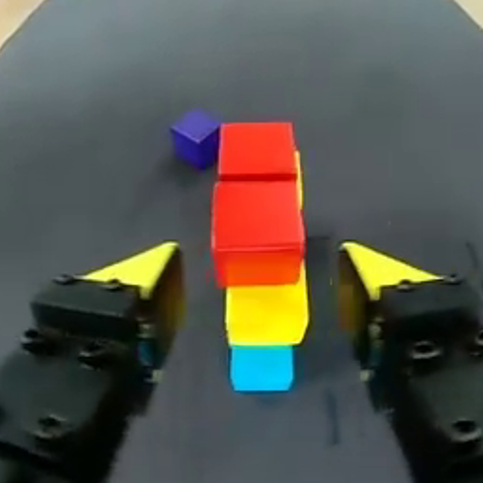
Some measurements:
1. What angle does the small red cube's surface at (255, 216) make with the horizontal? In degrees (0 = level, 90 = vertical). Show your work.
Normal (right, down, forward): x=-0.05, y=-0.50, z=-0.86
Up: x=-0.03, y=-0.54, z=-0.84
Result: 2°
